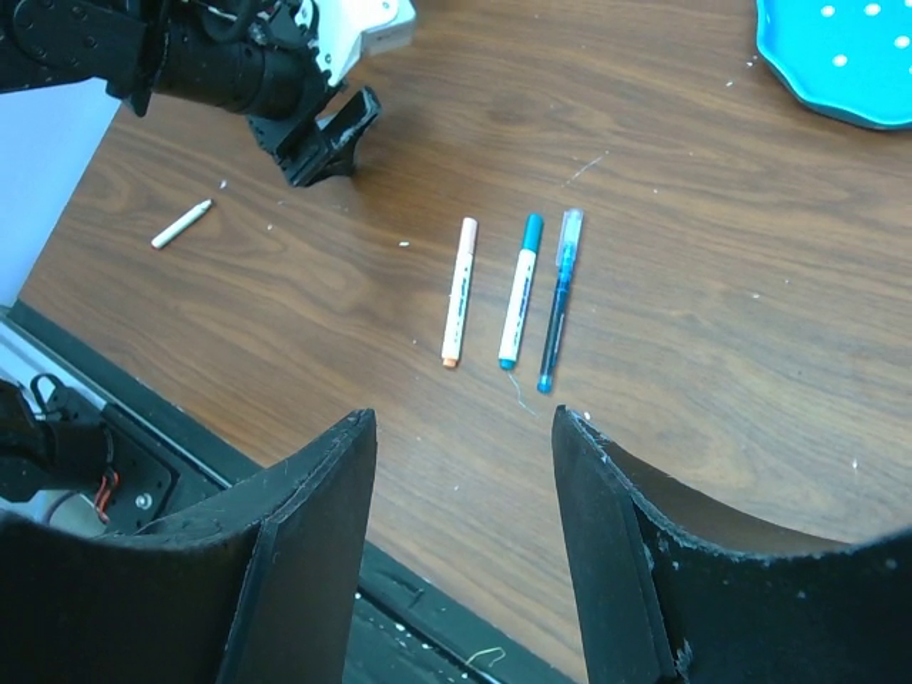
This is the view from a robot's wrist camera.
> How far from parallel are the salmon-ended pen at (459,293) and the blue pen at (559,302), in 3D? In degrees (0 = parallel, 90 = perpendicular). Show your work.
Ends: upper (470,217); lower (448,367)
Axis, lower to upper (right, down, forward): [0.14, -0.97, 0.19]
Other ends: upper (574,208); lower (544,393)
Other axis, lower to upper: [0.19, -0.97, 0.17]
Result: 3 degrees
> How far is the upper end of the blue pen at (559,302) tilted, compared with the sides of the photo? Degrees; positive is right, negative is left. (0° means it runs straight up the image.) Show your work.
Ends: upper (574,208); lower (544,393)
Result: 9
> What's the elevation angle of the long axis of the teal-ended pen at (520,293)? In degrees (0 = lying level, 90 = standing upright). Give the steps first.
Ends: upper (536,214); lower (504,369)
Axis, lower to upper (right, down, forward): [0.21, -0.96, 0.15]
Up: [-0.36, -0.23, -0.90]
Result: 0 degrees
